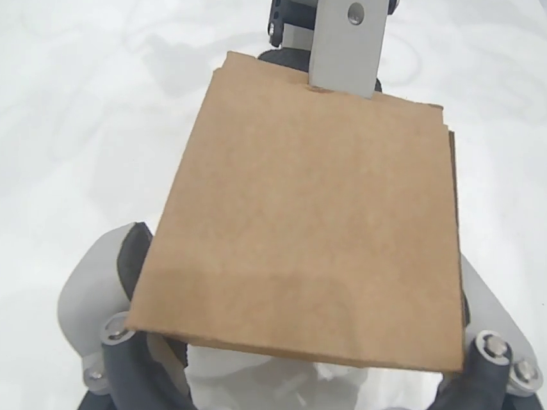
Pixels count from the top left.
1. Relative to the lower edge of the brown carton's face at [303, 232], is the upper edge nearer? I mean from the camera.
No.
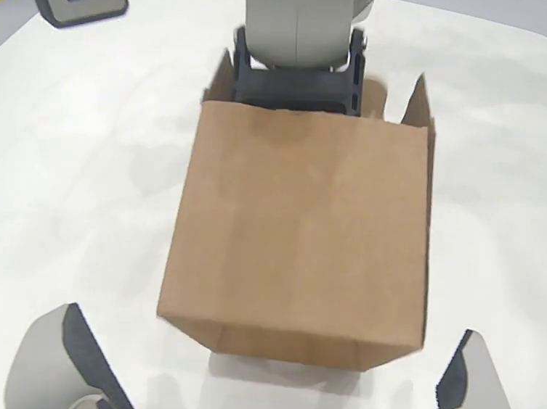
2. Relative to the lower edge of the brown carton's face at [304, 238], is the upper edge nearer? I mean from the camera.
No.
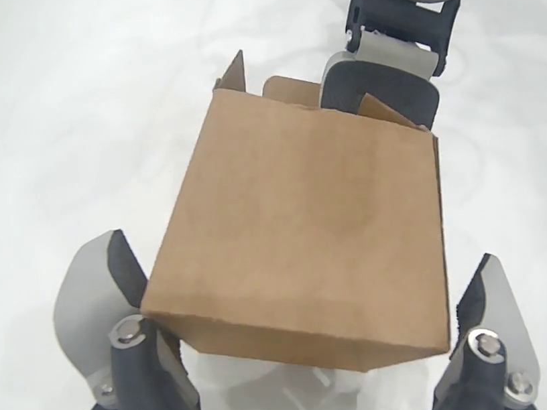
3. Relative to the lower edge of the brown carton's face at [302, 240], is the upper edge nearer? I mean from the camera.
No.
